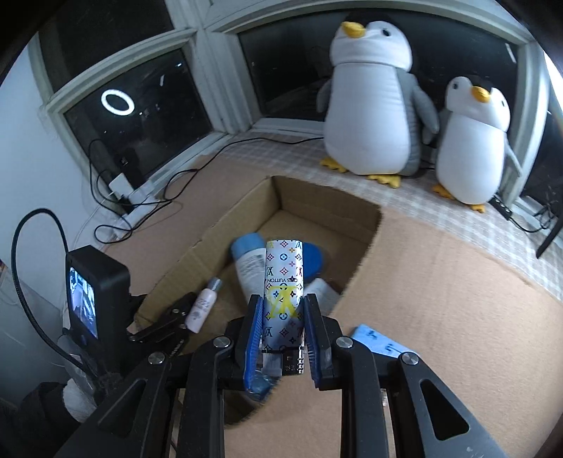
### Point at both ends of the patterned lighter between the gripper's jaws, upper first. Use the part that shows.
(x=284, y=239) and (x=280, y=376)

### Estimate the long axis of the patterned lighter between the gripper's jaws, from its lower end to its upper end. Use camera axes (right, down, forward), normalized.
[0.03, -0.89, 0.46]

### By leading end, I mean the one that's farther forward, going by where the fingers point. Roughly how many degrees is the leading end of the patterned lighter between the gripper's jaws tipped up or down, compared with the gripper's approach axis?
Up by 52 deg

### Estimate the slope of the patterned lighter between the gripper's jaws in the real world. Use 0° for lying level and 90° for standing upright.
14 deg

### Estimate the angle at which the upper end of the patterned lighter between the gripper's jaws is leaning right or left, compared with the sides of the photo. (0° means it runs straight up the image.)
Right by 2 deg

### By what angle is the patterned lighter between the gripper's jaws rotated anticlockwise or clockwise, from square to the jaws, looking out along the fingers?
Clockwise by 2 deg

